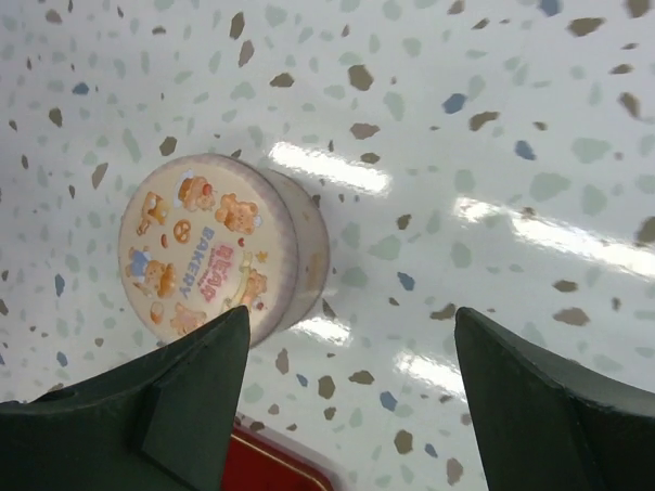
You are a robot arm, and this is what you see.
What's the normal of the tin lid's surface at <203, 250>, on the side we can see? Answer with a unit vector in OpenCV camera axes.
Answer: x=-0.34, y=0.02, z=-0.94
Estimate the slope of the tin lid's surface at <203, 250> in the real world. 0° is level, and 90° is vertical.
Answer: 1 degree
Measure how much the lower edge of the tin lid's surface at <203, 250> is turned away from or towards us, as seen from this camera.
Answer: 3 degrees away
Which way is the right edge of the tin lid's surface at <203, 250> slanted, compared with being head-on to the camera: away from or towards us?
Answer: Towards
